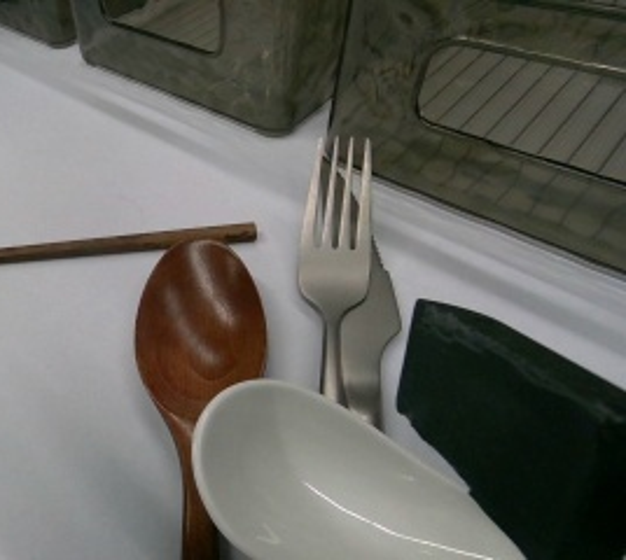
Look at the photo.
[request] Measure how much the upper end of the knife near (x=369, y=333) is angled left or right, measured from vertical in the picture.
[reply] 11° right
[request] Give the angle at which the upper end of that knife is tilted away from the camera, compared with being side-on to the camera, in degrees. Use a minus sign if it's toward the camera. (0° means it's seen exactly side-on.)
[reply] 40
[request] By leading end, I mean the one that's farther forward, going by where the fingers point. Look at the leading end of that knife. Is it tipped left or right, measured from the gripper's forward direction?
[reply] right
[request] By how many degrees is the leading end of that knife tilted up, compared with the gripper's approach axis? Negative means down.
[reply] 34
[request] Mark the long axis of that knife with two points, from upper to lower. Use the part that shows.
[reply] (x=386, y=244) and (x=353, y=422)
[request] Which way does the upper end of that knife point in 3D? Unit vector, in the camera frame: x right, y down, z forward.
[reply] x=0.19, y=-0.71, z=0.68
